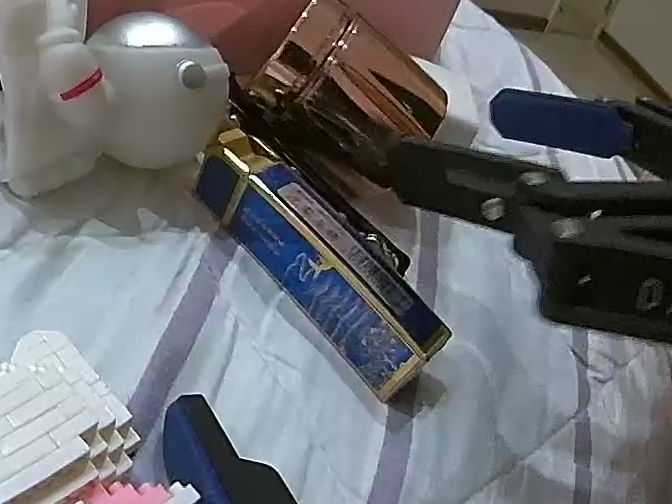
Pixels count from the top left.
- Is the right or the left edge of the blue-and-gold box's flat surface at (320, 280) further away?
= Left.
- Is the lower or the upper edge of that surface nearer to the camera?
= Upper.
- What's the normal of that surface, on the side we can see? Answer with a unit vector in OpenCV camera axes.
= (-0.47, 0.23, -0.85)
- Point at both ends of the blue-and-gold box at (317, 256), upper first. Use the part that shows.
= (207, 147) and (420, 370)
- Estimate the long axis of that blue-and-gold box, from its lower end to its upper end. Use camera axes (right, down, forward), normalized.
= (-0.70, -0.68, 0.20)
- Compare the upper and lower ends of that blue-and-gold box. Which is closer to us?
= Lower.
